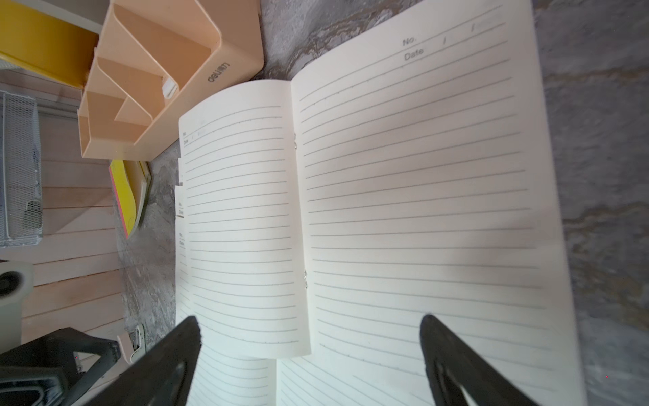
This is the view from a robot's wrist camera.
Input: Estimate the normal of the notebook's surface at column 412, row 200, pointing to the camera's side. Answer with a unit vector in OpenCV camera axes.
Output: (-0.57, 0.03, -0.82)
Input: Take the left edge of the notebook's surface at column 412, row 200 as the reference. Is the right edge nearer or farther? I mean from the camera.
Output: nearer
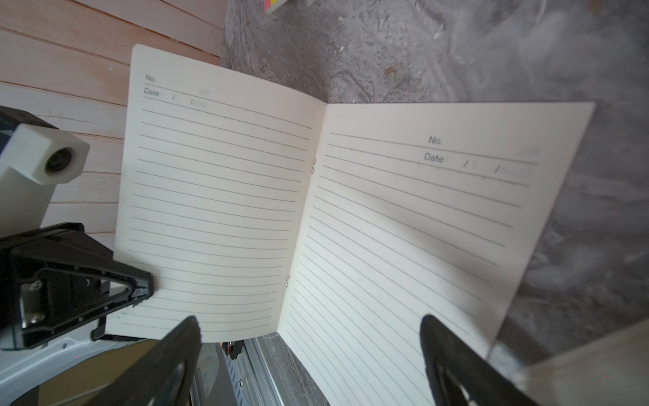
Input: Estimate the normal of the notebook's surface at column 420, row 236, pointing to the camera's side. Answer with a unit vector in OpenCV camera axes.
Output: (-0.75, 0.01, -0.66)
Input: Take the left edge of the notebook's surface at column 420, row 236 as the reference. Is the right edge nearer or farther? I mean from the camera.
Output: nearer
